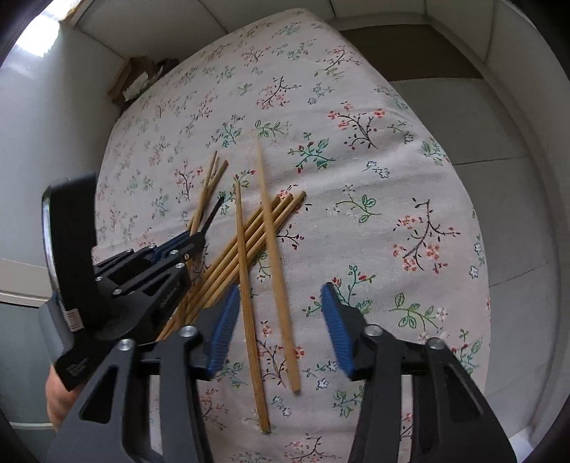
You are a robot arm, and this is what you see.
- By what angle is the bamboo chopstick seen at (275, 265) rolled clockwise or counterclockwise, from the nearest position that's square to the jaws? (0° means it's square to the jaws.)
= counterclockwise by 11°
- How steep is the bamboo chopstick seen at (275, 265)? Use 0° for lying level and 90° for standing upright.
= 1°
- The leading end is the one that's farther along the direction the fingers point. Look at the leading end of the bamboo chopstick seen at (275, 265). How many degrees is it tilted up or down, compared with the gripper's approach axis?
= up by 59°
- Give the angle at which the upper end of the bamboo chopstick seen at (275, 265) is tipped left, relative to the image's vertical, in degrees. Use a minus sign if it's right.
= 9
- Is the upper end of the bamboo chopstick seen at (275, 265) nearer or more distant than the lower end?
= more distant
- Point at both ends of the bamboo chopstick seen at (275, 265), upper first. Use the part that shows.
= (256, 137) and (297, 392)
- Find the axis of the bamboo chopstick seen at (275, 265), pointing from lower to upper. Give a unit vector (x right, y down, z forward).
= x=-0.17, y=-0.94, z=0.29
